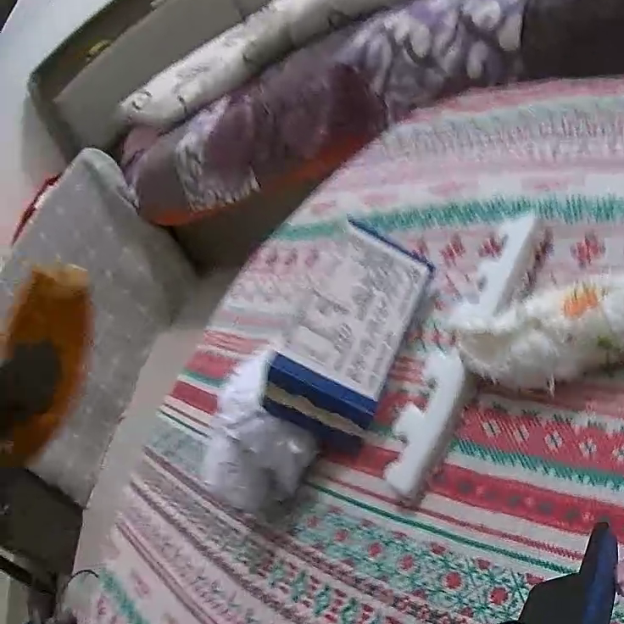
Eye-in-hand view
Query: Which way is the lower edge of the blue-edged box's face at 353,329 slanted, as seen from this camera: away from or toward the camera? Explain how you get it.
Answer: Normal (right, down, forward): [0.13, -0.47, -0.87]
Result: toward the camera
